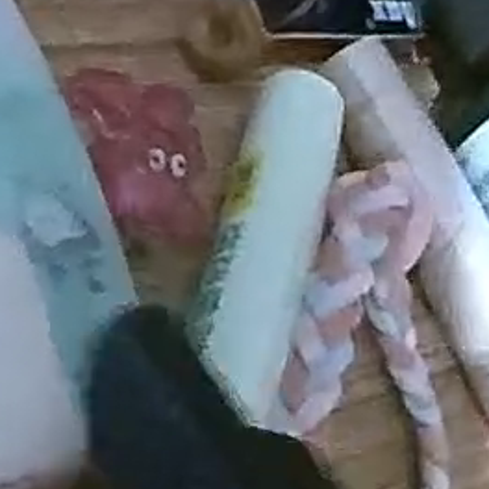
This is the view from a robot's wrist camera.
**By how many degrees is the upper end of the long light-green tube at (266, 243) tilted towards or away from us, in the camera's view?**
42° away from us

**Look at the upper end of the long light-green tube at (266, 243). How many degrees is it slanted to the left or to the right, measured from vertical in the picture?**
13° to the right

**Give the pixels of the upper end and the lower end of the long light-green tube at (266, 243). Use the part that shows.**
(302, 68) and (220, 415)

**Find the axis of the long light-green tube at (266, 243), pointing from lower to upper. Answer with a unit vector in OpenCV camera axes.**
x=0.18, y=-0.74, z=0.65

